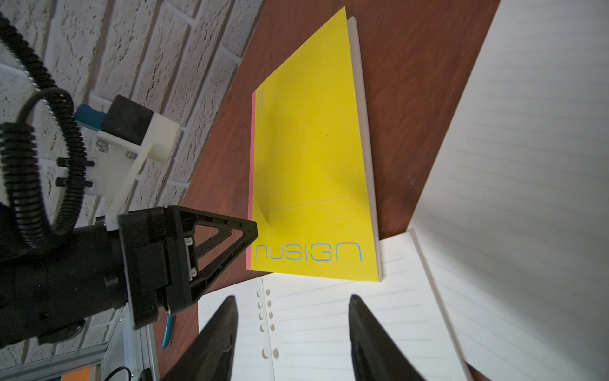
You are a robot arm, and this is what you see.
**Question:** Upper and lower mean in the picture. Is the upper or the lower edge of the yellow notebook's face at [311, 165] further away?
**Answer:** the upper edge

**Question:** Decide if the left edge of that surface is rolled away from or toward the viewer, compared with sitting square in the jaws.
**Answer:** away from the viewer

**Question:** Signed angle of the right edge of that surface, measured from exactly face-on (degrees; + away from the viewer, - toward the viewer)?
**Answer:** -39

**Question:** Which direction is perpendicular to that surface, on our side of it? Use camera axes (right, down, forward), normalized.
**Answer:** x=-0.64, y=-0.16, z=-0.75

